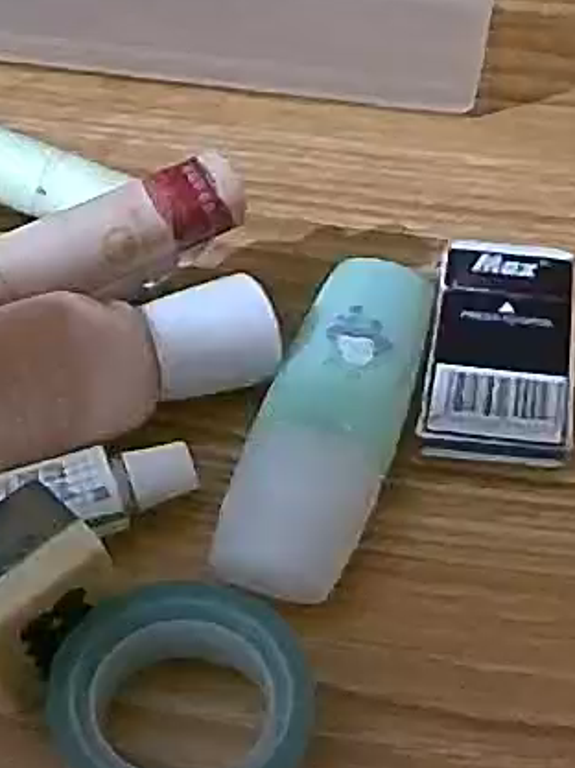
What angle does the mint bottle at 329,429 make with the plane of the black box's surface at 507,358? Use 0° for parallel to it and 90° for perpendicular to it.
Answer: 1 deg
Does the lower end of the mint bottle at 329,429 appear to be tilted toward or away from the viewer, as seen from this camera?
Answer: toward the viewer
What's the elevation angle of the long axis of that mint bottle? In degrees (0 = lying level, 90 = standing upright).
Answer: 1 deg
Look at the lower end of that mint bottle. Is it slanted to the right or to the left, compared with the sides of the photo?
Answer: to the left
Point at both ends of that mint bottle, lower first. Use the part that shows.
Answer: 263,596 and 391,259
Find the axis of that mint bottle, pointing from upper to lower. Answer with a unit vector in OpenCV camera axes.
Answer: x=-0.32, y=0.79, z=-0.53
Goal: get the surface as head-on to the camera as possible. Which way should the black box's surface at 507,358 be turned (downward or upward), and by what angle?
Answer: turn it downward by 37 deg
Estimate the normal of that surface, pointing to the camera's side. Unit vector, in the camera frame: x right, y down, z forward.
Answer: x=0.03, y=-0.57, z=-0.82
